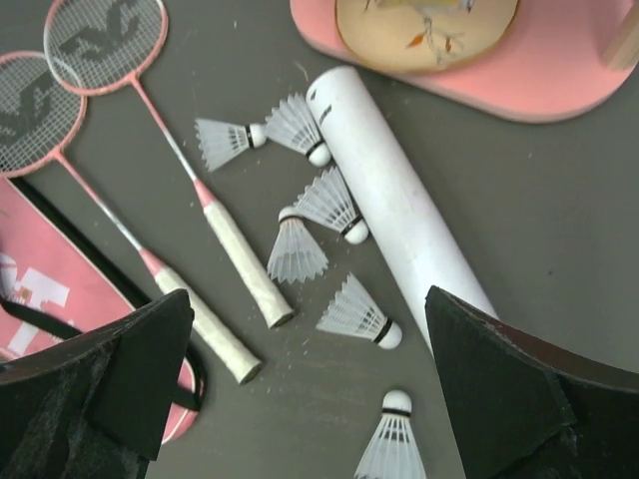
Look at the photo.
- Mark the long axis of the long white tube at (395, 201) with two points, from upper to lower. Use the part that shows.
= (321, 75) and (470, 328)
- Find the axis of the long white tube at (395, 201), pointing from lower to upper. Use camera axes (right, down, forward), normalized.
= [-0.43, -0.85, 0.30]
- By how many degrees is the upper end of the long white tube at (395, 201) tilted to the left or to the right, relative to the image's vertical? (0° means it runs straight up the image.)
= 30 degrees left.
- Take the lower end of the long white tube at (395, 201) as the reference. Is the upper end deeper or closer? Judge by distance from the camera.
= Deeper.
